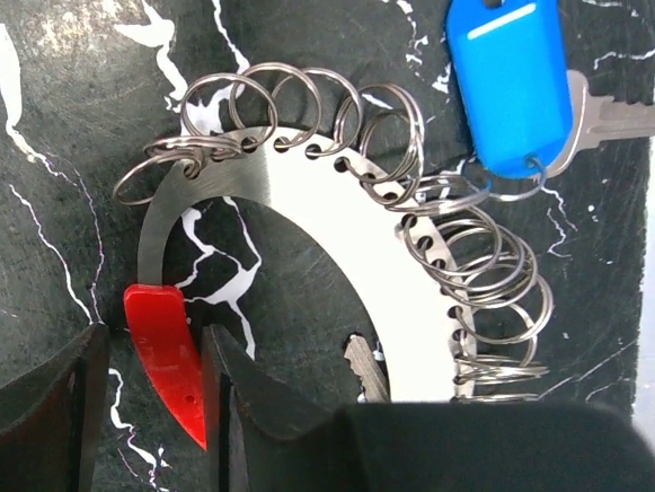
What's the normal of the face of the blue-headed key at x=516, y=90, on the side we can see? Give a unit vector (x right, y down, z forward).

[0.05, 0.37, -0.93]

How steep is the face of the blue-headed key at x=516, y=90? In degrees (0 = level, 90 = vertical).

10 deg

